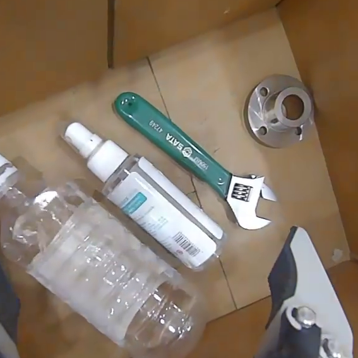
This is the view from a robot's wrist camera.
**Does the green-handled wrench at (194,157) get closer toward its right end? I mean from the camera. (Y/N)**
N

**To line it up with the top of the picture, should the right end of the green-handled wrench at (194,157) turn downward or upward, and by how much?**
Turn it 38 deg up.

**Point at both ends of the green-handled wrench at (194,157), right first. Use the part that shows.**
(272,220) and (117,96)

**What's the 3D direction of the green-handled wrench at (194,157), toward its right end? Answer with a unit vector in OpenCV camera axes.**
[0.77, 0.59, 0.24]

